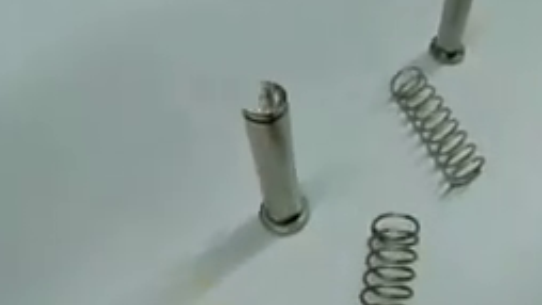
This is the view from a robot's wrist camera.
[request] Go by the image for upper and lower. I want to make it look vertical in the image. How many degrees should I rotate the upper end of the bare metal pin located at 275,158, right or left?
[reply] Turn it right by 10°.
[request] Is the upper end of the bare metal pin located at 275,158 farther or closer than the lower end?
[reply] Closer.
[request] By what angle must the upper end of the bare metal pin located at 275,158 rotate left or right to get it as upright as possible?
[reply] Turn it left by 1°.
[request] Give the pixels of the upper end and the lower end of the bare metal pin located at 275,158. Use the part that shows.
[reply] 263,82 and 289,233
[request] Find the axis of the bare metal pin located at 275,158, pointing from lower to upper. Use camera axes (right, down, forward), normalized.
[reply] x=-0.11, y=-0.61, z=-0.79
